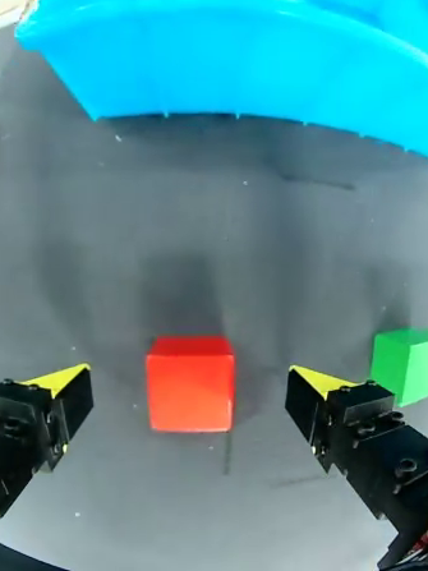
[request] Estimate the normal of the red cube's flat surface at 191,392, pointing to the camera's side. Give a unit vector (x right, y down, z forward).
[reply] [0.05, 0.03, -1.00]
